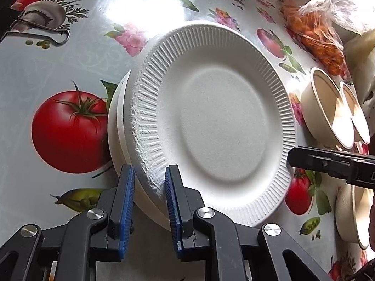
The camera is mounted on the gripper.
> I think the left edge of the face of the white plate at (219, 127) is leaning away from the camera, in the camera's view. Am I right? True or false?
False.
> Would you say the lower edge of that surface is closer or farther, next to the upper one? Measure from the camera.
Closer.
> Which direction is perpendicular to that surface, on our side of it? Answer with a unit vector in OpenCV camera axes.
x=0.52, y=-0.17, z=-0.84
